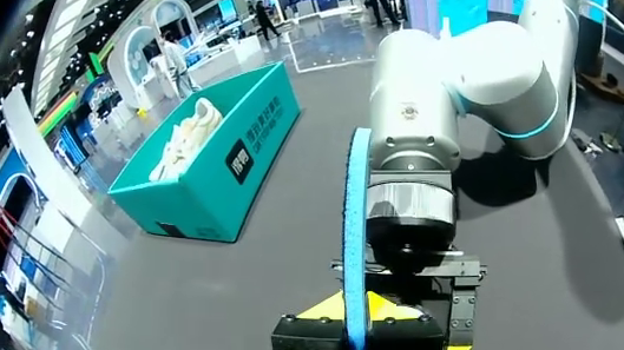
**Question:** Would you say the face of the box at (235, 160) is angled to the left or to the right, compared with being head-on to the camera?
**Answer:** to the right

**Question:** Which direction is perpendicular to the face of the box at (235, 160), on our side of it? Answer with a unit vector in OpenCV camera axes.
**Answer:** (0.92, -0.03, -0.40)

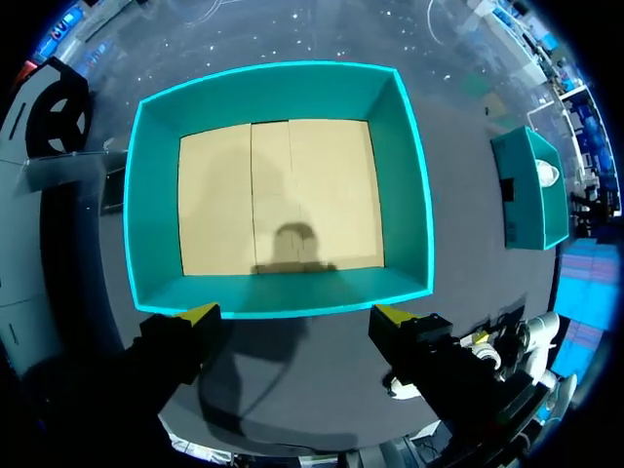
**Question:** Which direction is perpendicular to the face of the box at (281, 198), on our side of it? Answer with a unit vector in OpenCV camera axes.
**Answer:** (0.07, 0.02, -1.00)

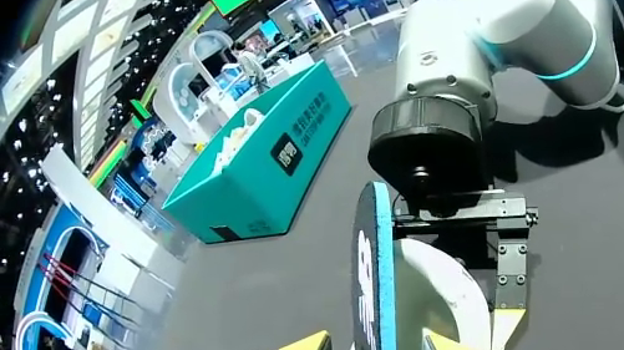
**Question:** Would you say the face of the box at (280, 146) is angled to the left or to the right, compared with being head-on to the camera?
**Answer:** to the right

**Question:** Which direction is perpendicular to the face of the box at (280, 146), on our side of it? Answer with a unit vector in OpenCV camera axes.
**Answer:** (0.74, -0.18, -0.64)

